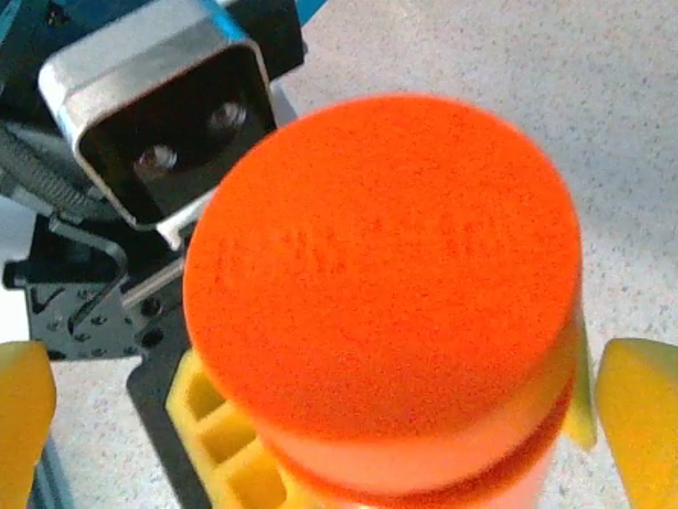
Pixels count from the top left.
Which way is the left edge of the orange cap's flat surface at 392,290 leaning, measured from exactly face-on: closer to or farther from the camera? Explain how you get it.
Normal (right, down, forward): (-0.24, -0.47, -0.85)
Result: Farther.
